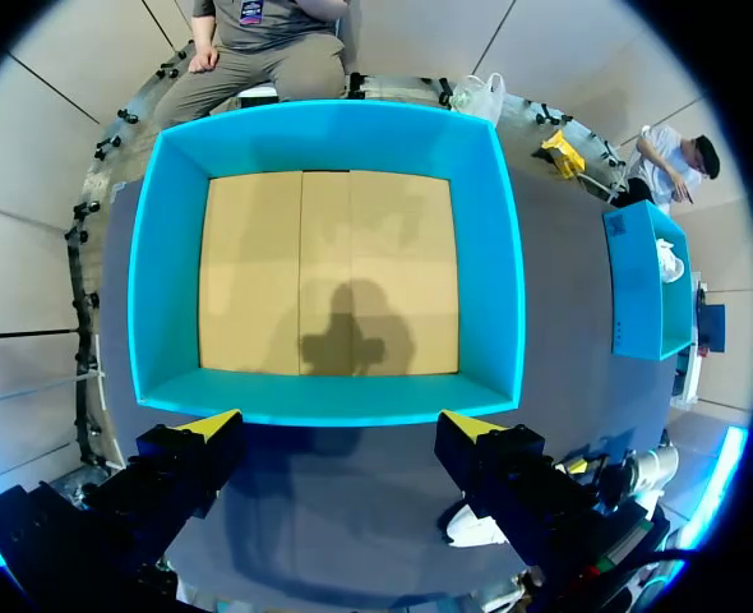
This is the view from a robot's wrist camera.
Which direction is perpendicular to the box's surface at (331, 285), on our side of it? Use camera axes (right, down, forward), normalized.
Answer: [0.14, -0.02, -0.99]
